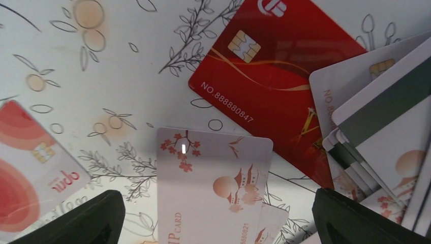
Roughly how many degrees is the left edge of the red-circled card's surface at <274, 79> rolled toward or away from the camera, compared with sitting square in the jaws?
4° away
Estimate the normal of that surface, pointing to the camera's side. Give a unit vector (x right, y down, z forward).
(-0.10, 0.32, -0.94)
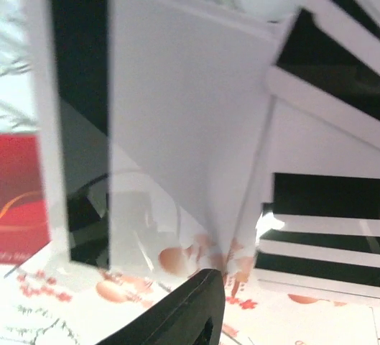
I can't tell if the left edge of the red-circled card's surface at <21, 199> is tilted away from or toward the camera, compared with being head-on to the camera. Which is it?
away
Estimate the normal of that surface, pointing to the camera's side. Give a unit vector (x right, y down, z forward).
(-0.37, 0.50, -0.78)
